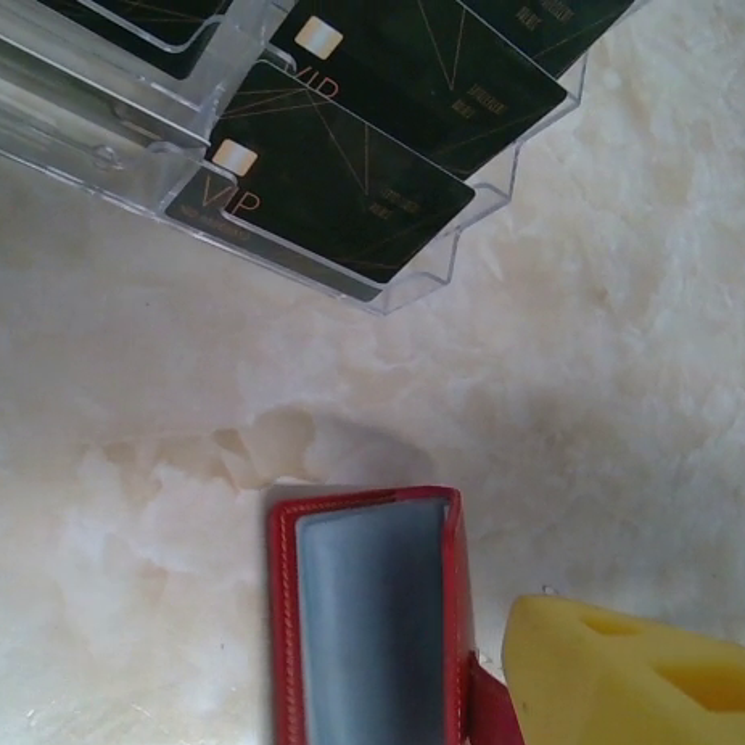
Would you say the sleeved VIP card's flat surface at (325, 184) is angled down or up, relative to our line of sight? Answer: down
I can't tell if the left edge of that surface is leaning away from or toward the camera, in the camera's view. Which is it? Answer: toward
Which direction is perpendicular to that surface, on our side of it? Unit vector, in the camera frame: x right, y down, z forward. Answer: [0.23, 0.76, -0.61]
